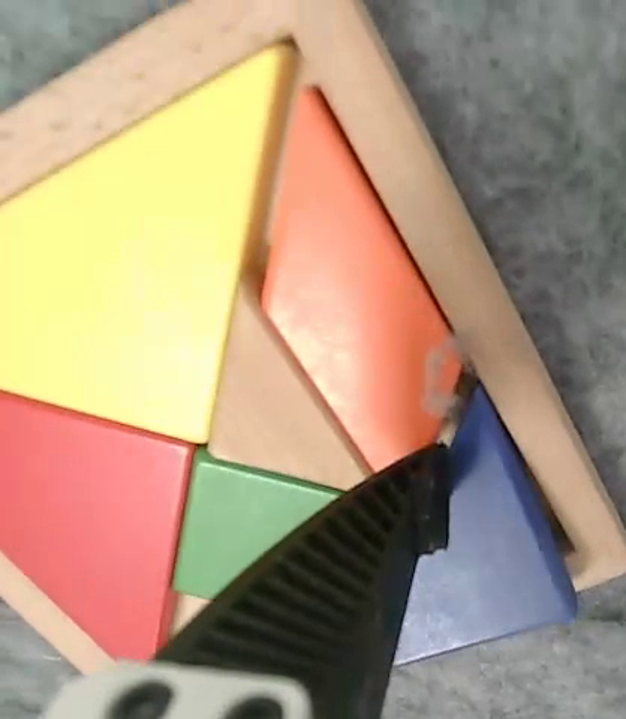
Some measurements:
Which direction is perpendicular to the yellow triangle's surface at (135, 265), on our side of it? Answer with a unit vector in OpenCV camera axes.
x=-0.27, y=0.43, z=-0.86

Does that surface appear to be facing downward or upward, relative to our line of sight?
Down.

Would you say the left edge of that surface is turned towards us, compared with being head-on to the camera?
No.

